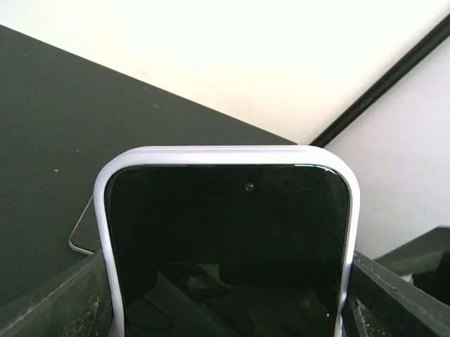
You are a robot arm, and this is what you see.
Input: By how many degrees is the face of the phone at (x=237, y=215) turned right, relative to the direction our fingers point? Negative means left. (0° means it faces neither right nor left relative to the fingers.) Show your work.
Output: Normal (right, down, forward): x=-0.02, y=0.25, z=-0.97
Fingers: x=0.02, y=-0.43, z=0.90
Result: 0
